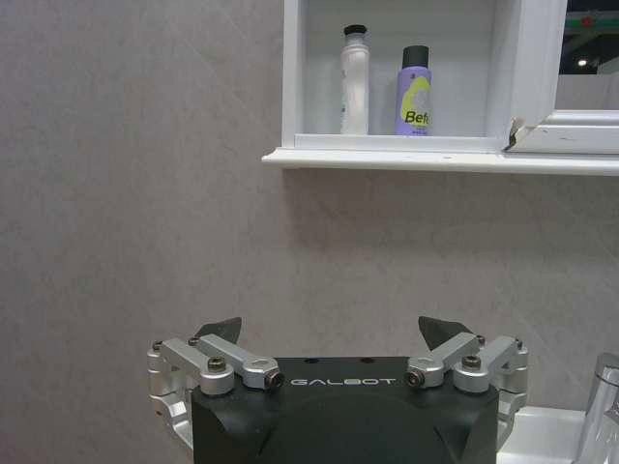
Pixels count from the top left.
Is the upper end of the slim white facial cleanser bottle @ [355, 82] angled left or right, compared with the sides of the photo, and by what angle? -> 0°
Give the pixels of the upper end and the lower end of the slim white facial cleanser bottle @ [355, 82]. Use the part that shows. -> [355, 25] and [356, 134]
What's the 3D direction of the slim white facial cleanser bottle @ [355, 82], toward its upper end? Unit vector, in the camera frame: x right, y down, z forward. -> [-0.02, -0.99, -0.11]
